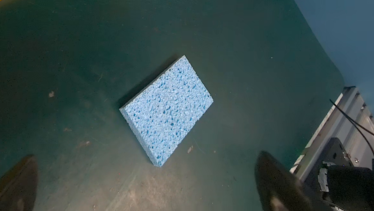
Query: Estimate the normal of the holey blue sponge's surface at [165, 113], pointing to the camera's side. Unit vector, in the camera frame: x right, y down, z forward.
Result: [0.61, -0.11, -0.79]
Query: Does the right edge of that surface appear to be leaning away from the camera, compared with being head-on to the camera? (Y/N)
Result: Y
